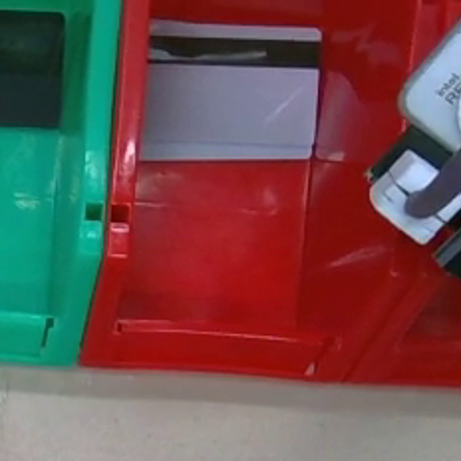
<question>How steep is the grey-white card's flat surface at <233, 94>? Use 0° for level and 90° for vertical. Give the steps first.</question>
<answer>Normal (right, down, forward): (0.32, -0.17, -0.93)
Up: (0.32, -0.20, -0.93)
Result: 2 degrees</answer>
